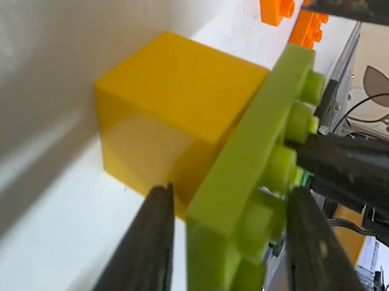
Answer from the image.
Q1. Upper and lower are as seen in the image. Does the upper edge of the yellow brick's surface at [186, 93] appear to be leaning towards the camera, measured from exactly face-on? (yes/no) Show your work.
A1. Normal (right, down, forward): (0.01, -0.65, -0.76)
Result: No

